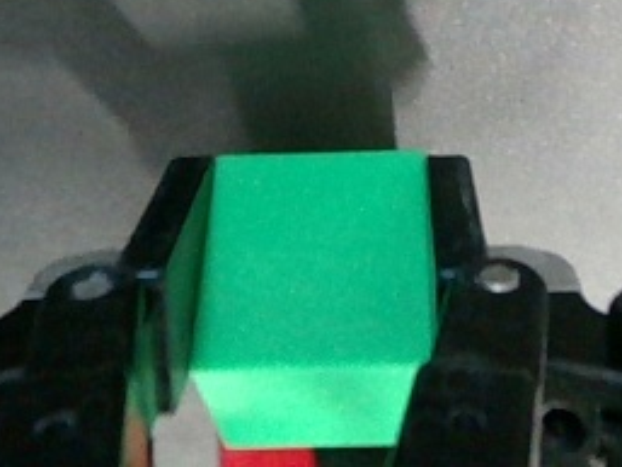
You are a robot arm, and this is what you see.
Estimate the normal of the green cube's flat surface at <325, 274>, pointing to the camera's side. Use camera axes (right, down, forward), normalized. [-0.06, -0.49, -0.87]
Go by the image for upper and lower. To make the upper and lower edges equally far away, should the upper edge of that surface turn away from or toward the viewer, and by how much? turn it 27 degrees toward the viewer
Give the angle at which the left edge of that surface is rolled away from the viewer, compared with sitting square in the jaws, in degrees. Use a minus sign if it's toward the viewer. -1
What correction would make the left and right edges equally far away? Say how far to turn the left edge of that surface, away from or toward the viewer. turn it 3 degrees toward the viewer
